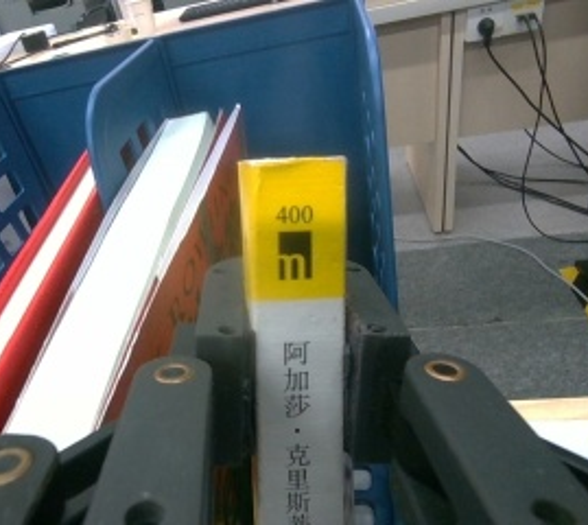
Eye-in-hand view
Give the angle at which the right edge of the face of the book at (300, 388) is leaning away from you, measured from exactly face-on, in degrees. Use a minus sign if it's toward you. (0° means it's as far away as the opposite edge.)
8
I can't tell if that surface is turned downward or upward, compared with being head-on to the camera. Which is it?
downward
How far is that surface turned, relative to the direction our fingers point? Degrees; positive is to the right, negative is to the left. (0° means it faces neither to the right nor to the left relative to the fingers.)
1
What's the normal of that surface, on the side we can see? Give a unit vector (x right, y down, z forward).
x=0.13, y=0.17, z=-0.98
